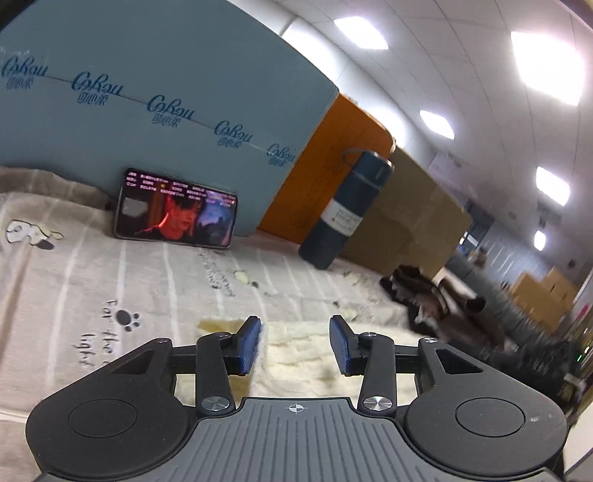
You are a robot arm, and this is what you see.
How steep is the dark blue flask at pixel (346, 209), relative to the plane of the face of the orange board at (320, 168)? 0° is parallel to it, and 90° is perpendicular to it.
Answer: 2°
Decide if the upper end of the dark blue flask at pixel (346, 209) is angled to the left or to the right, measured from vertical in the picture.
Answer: right
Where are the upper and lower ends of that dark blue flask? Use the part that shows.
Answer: (382, 156) and (309, 263)
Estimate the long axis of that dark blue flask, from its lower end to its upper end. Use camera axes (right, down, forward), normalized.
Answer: x=0.52, y=-0.80, z=-0.30
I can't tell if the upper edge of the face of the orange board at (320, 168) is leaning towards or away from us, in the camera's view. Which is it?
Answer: towards
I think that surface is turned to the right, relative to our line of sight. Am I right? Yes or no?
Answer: yes
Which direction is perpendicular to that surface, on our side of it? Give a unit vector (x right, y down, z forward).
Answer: x=0.27, y=0.51, z=-0.81
